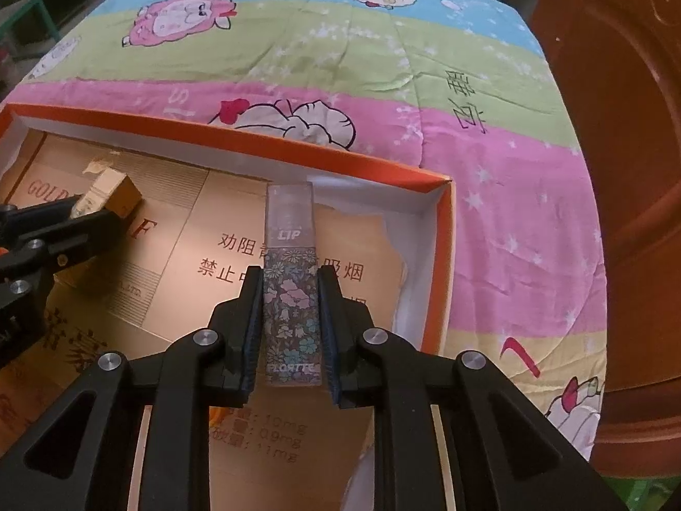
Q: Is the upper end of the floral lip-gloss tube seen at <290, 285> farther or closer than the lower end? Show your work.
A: Ends: upper <286, 183>; lower <294, 386>
Axis, lower to upper (right, down, forward): x=-0.11, y=-0.92, z=0.38
Result: Farther
